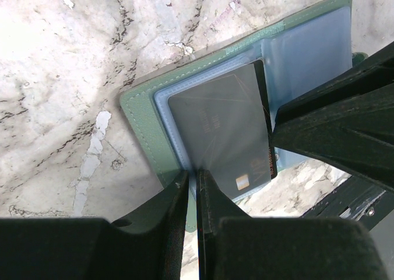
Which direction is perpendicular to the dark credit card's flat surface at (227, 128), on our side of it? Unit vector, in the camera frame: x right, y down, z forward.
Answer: [0.39, 0.35, -0.85]
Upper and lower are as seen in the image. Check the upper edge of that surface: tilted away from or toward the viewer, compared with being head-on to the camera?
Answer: toward
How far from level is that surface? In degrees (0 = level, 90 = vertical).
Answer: 3°
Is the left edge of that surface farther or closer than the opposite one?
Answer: closer
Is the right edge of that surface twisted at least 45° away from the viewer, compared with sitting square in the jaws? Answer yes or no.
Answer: no
